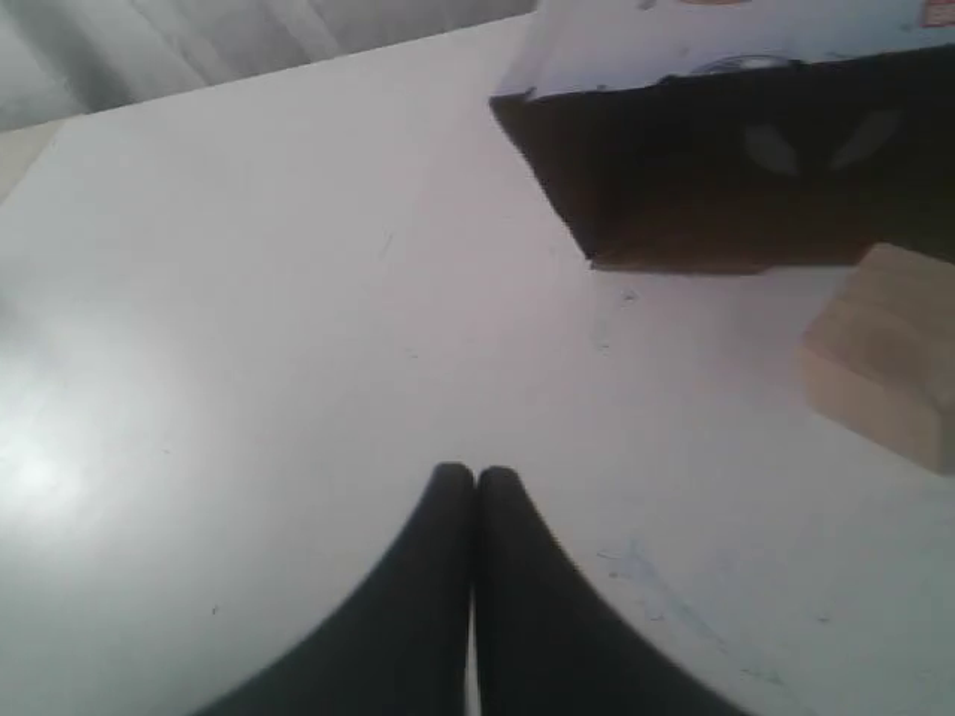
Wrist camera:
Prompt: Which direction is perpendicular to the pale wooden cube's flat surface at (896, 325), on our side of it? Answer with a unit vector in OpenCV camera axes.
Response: x=-0.46, y=-0.50, z=-0.73

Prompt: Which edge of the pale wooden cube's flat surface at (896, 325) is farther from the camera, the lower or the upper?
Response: The upper edge

